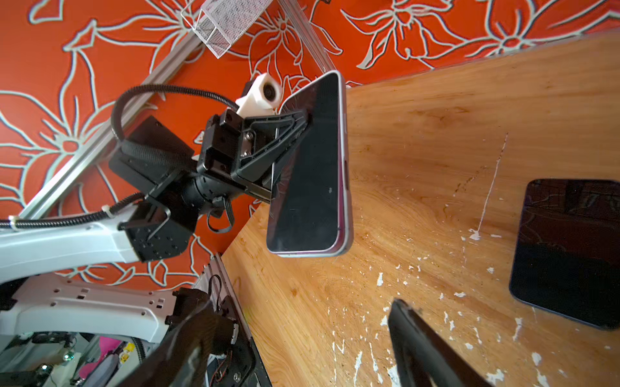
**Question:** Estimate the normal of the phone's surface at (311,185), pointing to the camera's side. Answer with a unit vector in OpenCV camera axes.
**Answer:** x=-0.61, y=-0.31, z=-0.73

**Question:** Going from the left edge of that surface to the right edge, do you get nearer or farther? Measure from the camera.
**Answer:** Nearer.

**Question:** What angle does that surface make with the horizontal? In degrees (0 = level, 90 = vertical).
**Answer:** 18 degrees.

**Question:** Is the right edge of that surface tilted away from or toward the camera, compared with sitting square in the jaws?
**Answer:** Toward.

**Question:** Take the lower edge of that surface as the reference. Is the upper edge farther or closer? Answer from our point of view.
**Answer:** Farther.

